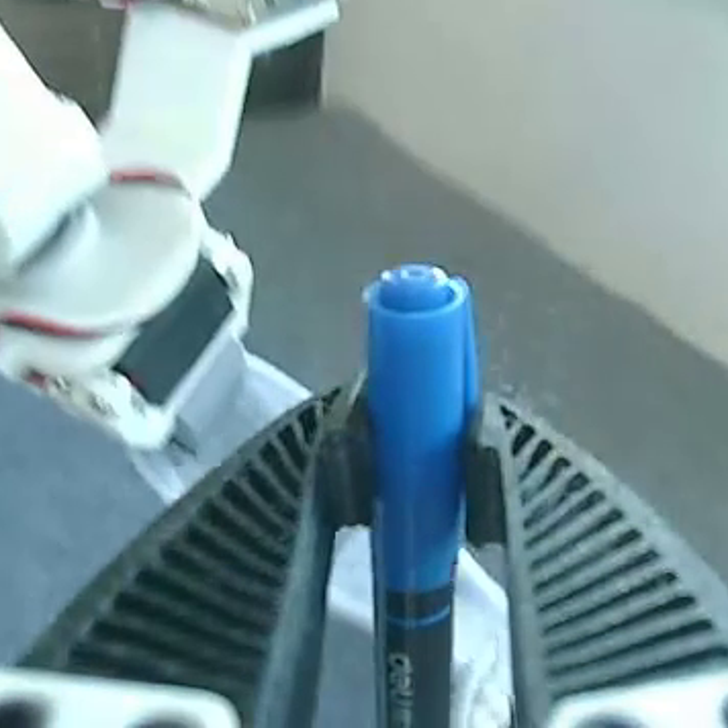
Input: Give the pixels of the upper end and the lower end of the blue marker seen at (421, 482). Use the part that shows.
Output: (426, 267) and (416, 727)
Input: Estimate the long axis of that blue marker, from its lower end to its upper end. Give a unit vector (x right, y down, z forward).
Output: (-0.01, -0.89, -0.45)
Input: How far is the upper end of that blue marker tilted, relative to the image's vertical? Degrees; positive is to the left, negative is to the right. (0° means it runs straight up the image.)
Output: -1
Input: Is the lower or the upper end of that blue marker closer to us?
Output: upper
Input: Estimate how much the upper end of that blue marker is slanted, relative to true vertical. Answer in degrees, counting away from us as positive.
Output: 12
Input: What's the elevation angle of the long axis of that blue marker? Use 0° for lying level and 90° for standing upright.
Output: 76°
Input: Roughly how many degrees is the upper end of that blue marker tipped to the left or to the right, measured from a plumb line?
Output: 7° left
